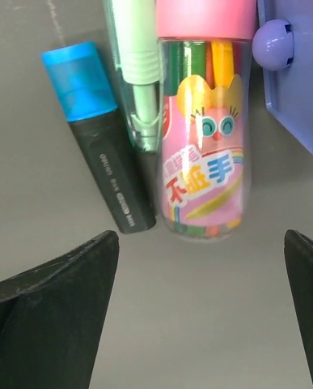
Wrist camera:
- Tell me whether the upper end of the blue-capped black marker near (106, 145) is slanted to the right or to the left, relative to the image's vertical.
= left
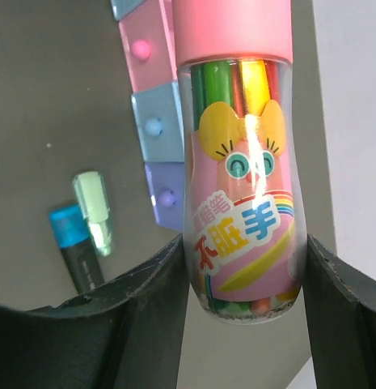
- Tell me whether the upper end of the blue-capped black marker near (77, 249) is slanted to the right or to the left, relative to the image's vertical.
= left
